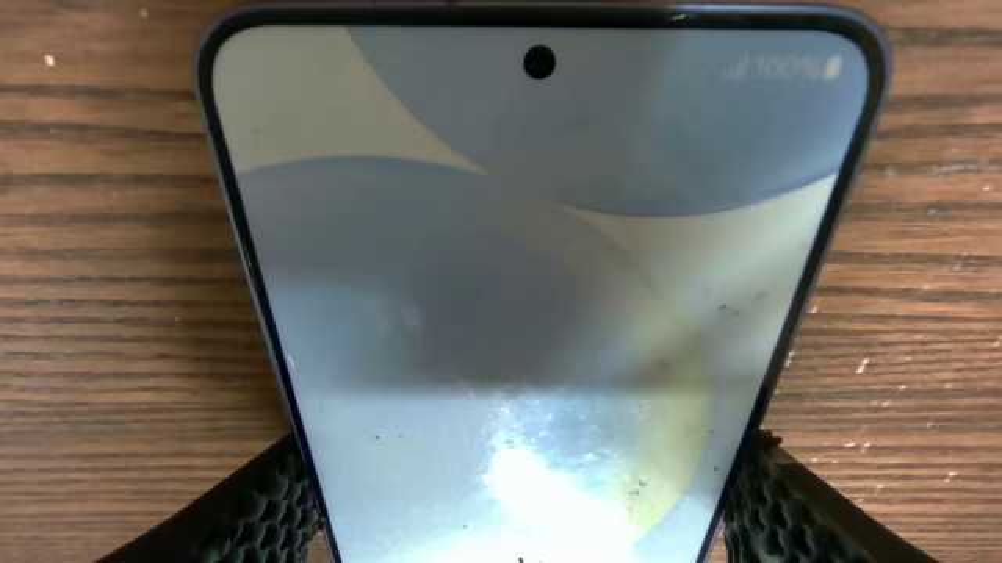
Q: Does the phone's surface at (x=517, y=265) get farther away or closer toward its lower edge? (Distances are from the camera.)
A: farther away
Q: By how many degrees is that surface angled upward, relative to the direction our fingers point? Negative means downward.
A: -6
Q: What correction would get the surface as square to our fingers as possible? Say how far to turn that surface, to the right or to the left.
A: turn it 1 degree to the right
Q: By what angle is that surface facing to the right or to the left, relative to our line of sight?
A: 0 degrees
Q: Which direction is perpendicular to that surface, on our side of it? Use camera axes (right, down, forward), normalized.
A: [-0.03, 0.52, -0.85]
